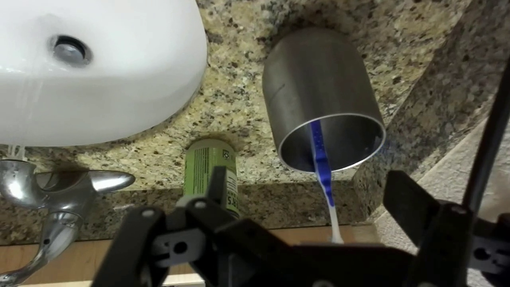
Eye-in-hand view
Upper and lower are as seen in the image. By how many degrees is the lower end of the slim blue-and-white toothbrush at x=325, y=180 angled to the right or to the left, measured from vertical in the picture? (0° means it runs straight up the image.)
to the right by 12 deg
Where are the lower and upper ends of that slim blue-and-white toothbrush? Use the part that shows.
x=339, y=242 and x=312, y=121
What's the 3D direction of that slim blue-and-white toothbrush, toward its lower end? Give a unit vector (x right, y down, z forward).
[0.17, 0.96, -0.21]
